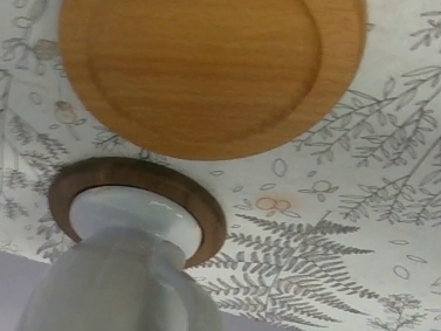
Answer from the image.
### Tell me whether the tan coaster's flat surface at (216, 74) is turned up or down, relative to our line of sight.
down

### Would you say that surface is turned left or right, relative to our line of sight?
left

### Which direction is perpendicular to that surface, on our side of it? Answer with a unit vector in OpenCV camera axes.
[-0.13, 0.76, -0.64]

